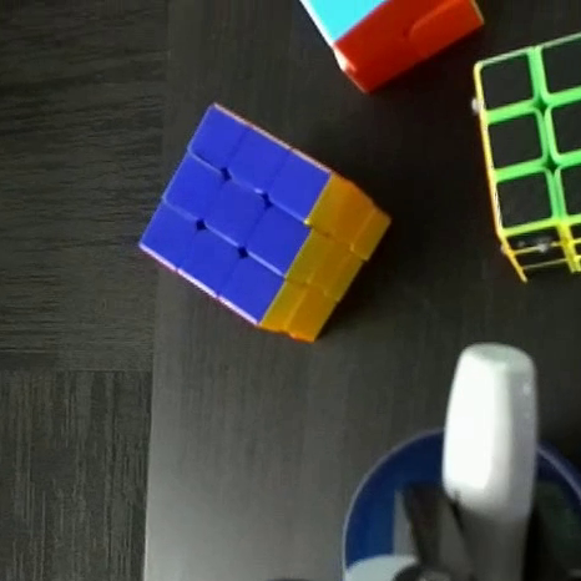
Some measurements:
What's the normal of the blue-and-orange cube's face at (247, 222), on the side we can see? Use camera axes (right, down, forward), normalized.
x=-0.36, y=-0.17, z=-0.92
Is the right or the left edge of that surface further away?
The left edge.
